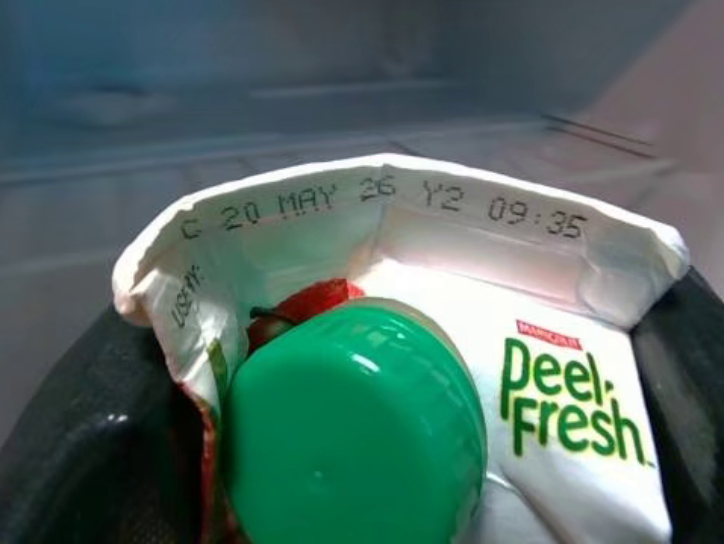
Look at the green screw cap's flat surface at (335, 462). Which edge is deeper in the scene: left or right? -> the left edge
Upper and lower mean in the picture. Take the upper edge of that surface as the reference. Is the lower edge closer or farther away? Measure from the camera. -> farther away
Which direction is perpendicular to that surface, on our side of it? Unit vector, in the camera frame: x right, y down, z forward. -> [-0.29, 0.13, -0.95]
